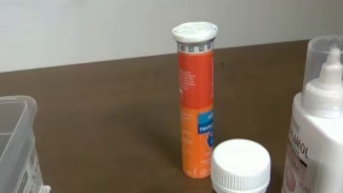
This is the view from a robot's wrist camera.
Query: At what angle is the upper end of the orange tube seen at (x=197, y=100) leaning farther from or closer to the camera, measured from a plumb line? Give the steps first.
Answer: Ends: upper (x=196, y=22); lower (x=197, y=177)
Axis, lower to upper (right, down, forward): x=-0.05, y=-0.85, z=-0.53
Up: x=-0.06, y=-0.87, z=-0.48
Result: 3° closer to the camera
